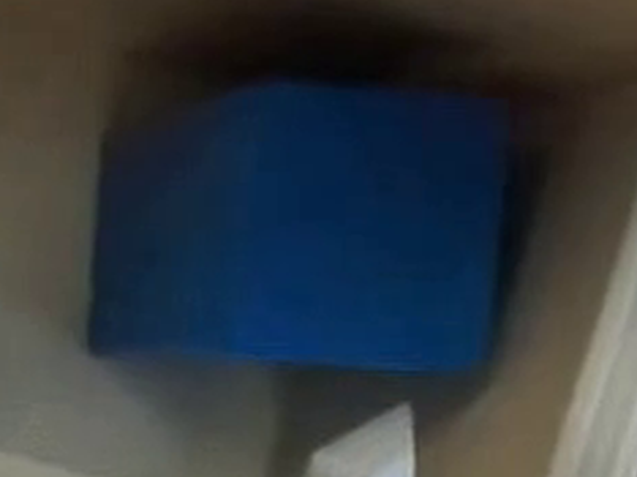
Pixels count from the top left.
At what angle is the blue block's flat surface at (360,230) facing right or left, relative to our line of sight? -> 22 deg right
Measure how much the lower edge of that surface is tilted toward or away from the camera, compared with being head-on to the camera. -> 4 deg toward the camera
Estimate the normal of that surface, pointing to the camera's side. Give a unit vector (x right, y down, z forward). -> x=0.36, y=-0.05, z=-0.93
